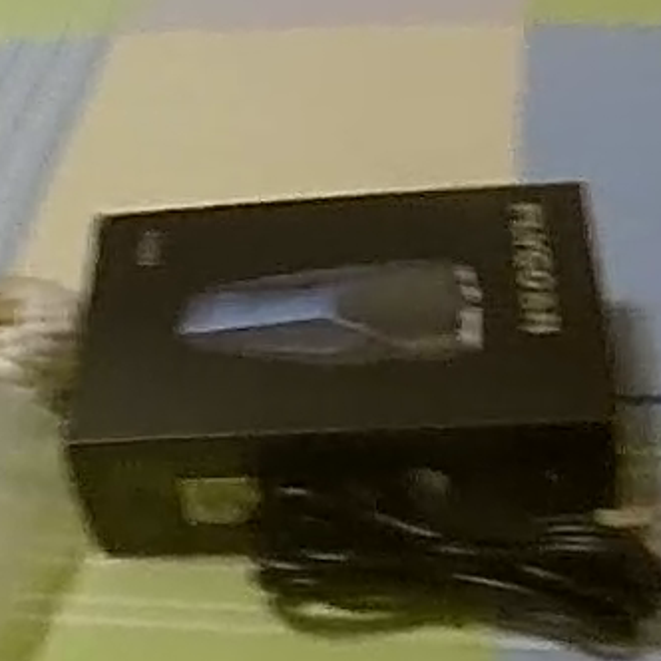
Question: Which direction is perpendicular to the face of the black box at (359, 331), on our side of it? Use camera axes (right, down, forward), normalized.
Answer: [-0.09, -0.68, -0.72]

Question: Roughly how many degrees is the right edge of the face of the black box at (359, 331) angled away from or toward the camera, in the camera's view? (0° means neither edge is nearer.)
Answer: Toward the camera by 6 degrees

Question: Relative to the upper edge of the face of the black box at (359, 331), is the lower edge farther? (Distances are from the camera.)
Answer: No

